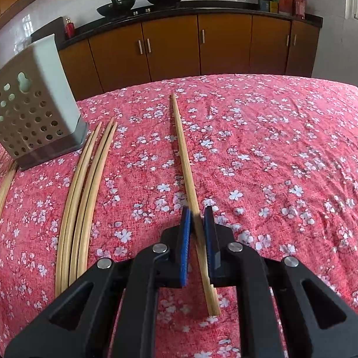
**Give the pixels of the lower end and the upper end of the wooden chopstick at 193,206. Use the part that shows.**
214,316 and 174,93

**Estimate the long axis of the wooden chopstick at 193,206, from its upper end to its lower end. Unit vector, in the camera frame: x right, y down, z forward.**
x=0.11, y=0.79, z=-0.60

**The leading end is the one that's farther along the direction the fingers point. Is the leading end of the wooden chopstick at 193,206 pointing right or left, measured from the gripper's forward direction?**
left

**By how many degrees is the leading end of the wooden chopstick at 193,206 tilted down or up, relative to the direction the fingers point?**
up by 35 degrees

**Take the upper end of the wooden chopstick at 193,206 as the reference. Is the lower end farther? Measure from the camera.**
no

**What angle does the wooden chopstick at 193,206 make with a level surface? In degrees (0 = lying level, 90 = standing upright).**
1 degree

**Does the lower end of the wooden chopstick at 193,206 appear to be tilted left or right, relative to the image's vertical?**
right

